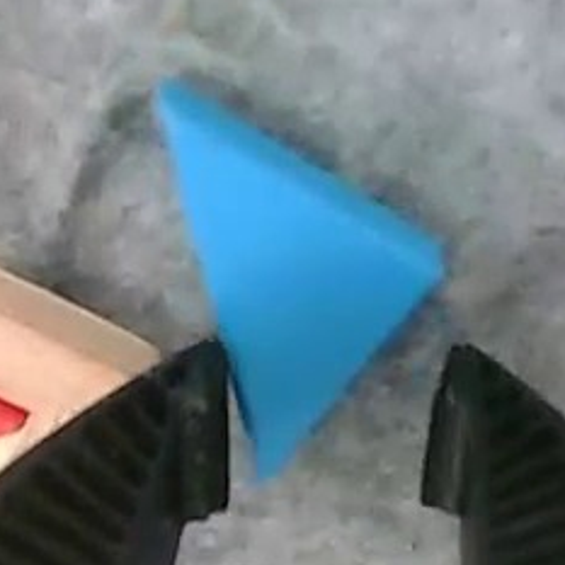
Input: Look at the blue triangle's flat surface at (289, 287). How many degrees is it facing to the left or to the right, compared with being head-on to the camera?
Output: 0°
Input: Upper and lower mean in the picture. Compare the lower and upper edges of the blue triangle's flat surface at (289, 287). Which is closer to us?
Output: the upper edge
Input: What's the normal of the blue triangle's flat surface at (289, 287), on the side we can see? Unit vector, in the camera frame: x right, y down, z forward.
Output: x=-0.01, y=0.29, z=-0.96
